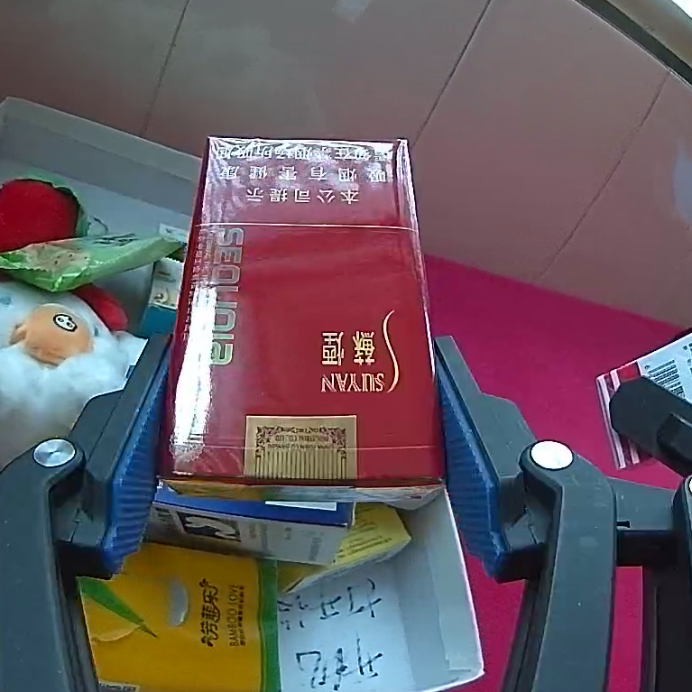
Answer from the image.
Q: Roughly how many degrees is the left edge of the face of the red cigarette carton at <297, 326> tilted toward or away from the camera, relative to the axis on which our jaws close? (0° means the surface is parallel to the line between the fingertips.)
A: 2 deg away from the camera.
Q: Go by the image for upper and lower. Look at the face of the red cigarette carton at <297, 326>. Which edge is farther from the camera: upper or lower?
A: The upper edge.
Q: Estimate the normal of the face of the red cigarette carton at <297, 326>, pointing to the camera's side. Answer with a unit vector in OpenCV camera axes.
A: (0.06, -0.39, -0.92)
